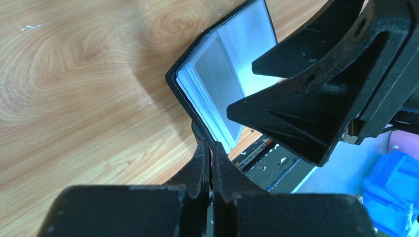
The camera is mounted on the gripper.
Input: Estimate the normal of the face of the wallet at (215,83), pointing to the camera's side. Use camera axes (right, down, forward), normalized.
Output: [0.79, -0.04, -0.61]
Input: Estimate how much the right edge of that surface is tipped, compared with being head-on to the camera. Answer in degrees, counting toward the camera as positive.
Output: -55
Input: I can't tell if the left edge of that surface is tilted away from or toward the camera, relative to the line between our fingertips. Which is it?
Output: Toward
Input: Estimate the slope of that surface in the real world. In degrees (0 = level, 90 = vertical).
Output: 23°
